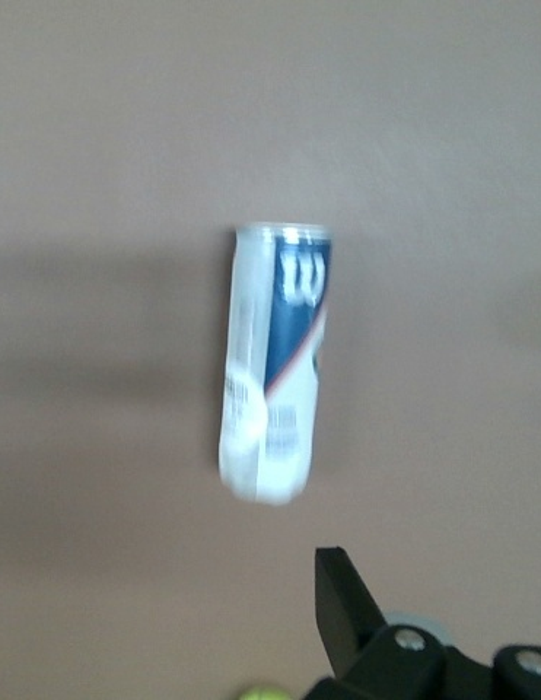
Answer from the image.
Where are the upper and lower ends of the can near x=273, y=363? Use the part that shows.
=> x=287, y=223 and x=259, y=502
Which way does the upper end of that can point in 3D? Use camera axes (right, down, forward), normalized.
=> (0.09, -0.97, -0.21)
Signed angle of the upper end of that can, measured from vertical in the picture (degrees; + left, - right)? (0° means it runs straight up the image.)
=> -6
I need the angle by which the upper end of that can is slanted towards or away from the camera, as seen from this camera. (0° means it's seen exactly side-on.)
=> Towards the camera by 14°.
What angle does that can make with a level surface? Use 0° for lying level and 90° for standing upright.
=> 0°.
